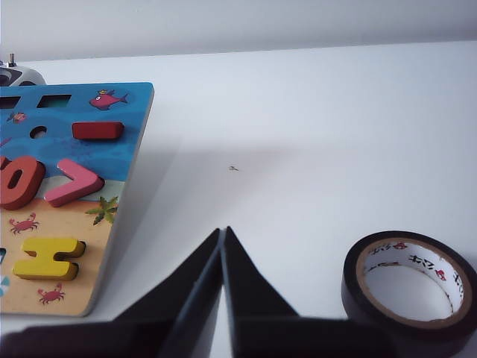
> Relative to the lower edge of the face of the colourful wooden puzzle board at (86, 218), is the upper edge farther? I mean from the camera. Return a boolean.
True
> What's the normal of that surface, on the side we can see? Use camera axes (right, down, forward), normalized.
x=-0.06, y=-0.53, z=-0.84
